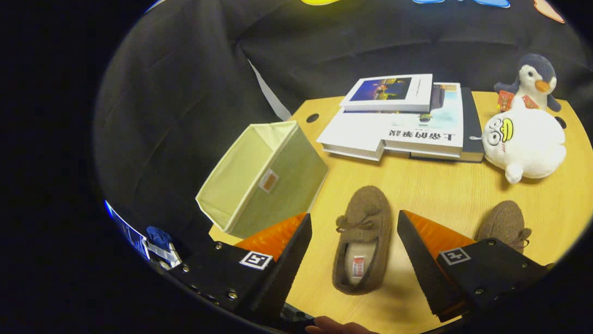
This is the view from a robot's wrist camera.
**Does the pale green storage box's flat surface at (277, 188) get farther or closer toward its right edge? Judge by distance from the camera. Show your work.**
Normal (right, down, forward): x=0.70, y=0.13, z=-0.70
Result: Farther

